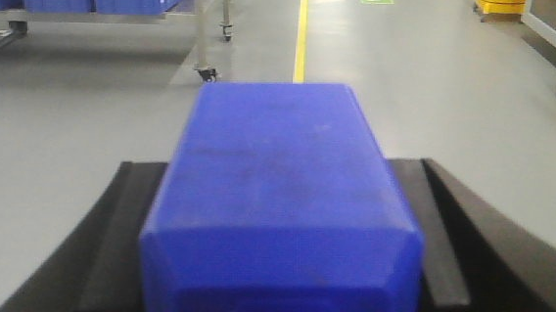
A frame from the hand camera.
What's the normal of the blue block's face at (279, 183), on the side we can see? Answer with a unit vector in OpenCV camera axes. [-0.01, -0.83, -0.56]
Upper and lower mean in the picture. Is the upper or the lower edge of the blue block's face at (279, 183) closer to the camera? lower
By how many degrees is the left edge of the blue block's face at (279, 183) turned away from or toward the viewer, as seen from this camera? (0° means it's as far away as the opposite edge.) away by 1 degree
